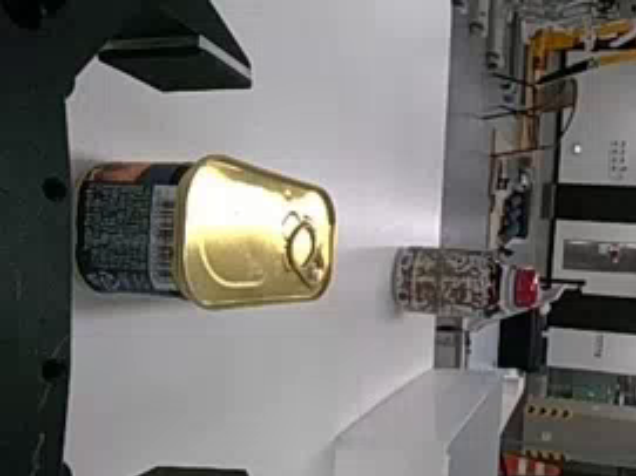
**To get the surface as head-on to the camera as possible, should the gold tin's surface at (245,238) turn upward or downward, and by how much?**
Turn it 3 degrees upward

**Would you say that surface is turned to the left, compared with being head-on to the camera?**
No

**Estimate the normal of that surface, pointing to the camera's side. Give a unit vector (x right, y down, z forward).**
(0.88, 0.04, -0.48)

